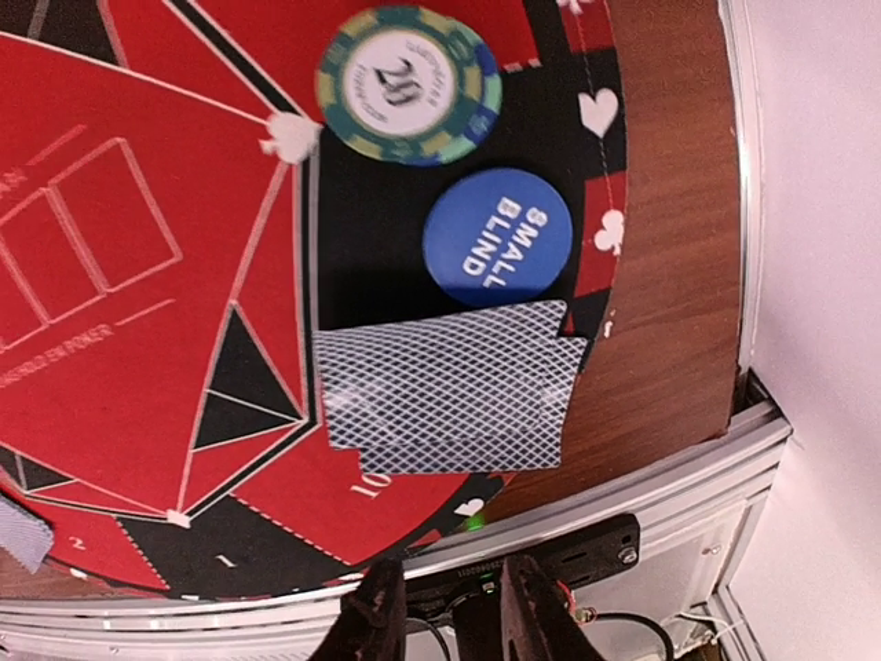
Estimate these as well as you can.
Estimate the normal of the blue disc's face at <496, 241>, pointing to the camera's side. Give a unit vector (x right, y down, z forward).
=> (0.11, 0.54, -0.83)
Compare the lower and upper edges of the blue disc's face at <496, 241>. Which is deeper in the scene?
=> lower
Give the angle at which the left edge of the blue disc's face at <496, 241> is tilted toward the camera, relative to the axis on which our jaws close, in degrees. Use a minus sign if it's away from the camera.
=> 7
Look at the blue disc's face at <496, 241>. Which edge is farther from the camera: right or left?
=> right
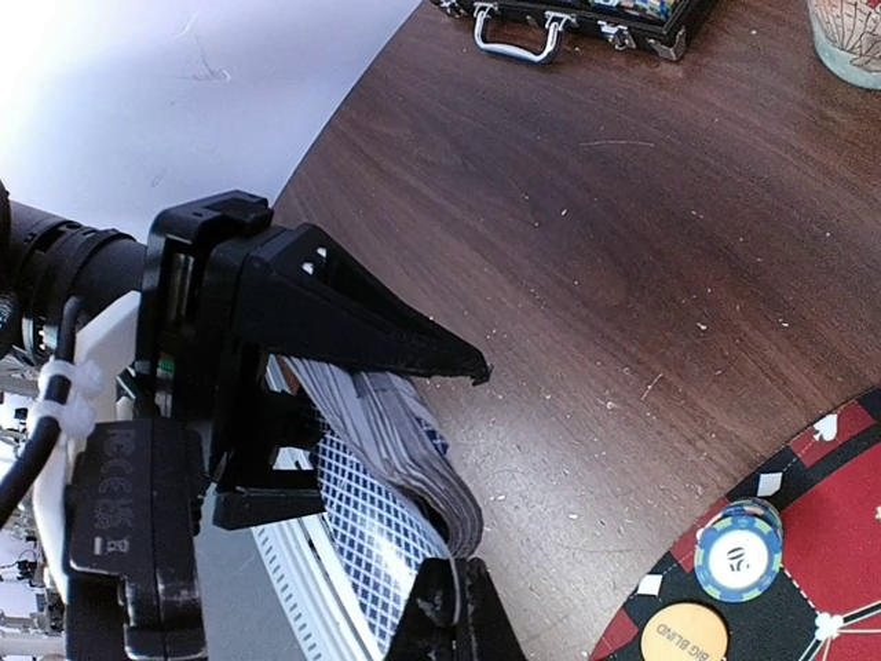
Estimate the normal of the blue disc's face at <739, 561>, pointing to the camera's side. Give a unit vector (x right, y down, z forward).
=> (-0.61, -0.21, -0.77)
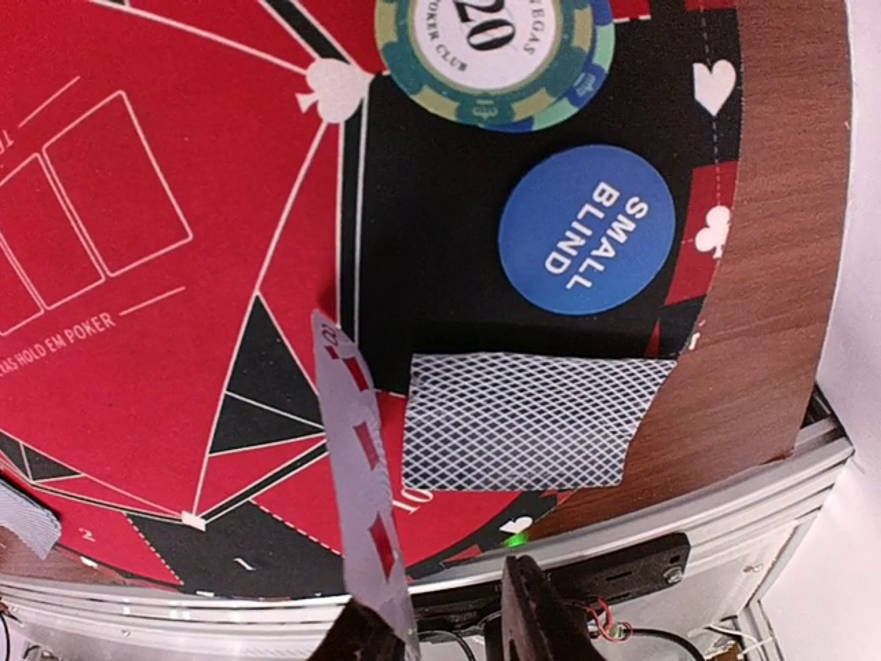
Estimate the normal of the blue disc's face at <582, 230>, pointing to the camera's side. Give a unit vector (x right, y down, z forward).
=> (0.02, 0.59, -0.81)
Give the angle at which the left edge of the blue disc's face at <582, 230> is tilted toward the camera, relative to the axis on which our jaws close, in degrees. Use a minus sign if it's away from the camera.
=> 1
